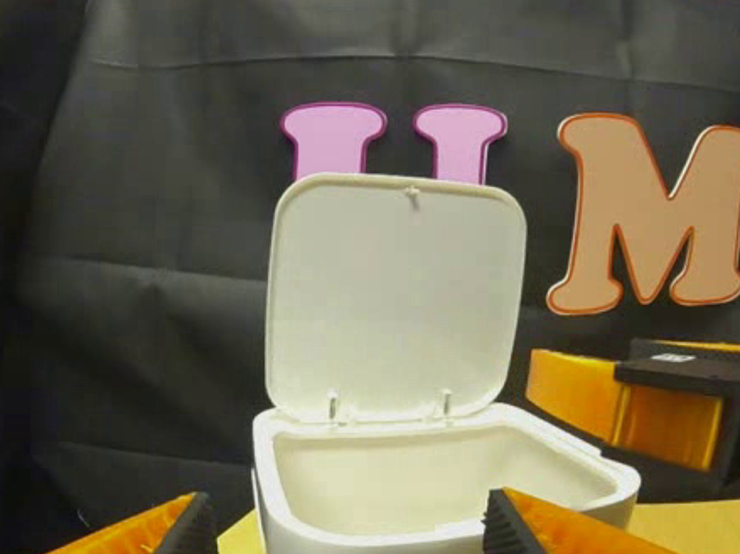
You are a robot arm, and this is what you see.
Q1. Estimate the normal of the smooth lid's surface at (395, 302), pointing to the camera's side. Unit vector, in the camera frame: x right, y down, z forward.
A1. x=0.26, y=0.15, z=-0.95

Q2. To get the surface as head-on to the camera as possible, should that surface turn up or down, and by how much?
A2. Turn it up by 12 degrees.

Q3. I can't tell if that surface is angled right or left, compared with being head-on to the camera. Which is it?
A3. Right.

